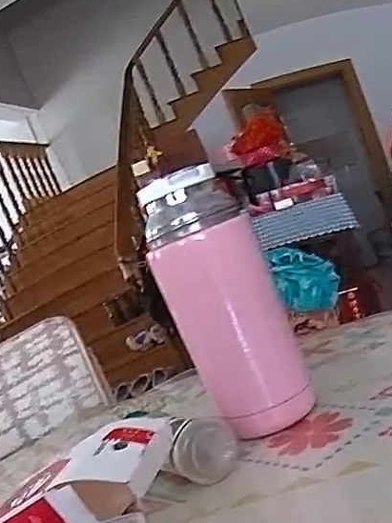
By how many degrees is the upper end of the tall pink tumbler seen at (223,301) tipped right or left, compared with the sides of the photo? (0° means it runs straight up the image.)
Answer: 23° left.
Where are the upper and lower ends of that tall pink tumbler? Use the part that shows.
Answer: (168,174) and (277,431)
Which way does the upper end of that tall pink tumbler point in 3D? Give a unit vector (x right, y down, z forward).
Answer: x=-0.39, y=-0.92, z=0.00
